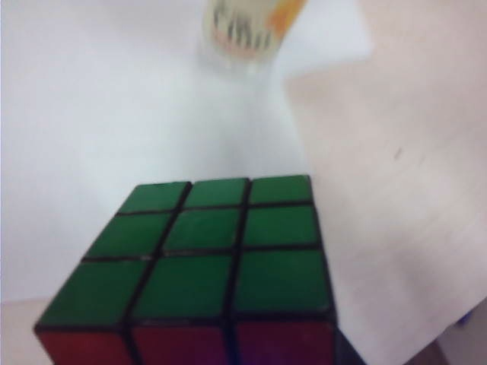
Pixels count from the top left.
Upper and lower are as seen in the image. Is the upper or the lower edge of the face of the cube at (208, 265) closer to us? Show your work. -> Normal (right, down, forward): x=-0.15, y=-0.88, z=-0.44
Result: the lower edge
